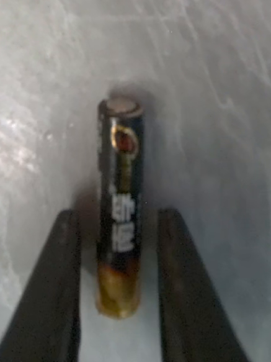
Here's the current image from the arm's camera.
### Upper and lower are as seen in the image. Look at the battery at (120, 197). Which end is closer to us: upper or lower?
Upper.

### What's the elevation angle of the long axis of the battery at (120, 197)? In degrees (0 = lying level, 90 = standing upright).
3 degrees.

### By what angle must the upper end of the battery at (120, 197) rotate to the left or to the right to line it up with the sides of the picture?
Turn it left by 1 degree.

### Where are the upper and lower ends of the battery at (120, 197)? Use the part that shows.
(122, 97) and (118, 318)

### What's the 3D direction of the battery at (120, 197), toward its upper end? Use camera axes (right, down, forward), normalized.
(0.02, -0.90, -0.44)

